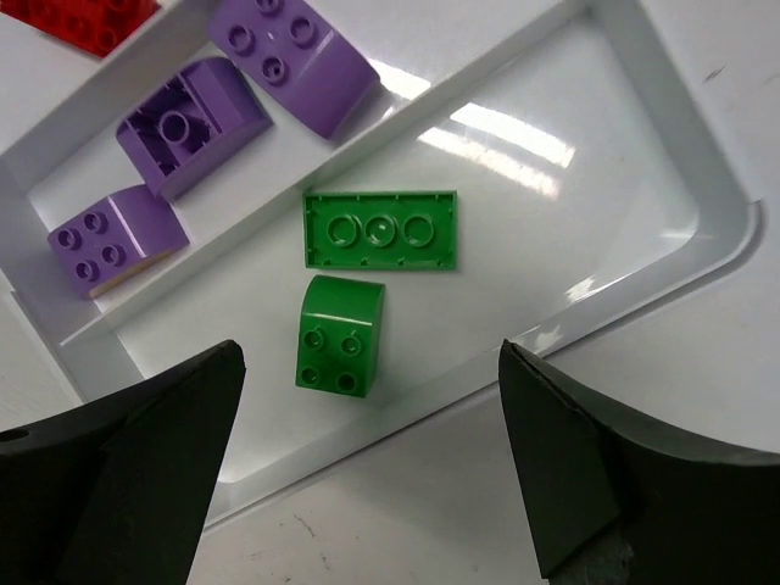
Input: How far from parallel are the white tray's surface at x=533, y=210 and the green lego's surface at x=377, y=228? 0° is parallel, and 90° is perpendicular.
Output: 5 degrees
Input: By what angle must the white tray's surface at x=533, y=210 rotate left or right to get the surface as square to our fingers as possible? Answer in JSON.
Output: {"turn": "right", "degrees": 12}
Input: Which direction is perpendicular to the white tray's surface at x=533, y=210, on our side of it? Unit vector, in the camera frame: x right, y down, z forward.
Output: x=-0.16, y=0.18, z=-0.97
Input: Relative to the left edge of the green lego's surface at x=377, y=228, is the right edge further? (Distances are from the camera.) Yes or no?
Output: No
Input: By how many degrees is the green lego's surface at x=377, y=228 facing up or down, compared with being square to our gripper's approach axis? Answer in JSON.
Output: {"direction": "up", "degrees": 35}
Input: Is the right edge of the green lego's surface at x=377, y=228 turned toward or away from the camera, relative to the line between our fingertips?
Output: Toward
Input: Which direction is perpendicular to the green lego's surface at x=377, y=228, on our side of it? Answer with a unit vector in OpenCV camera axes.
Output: x=-0.17, y=0.26, z=-0.95
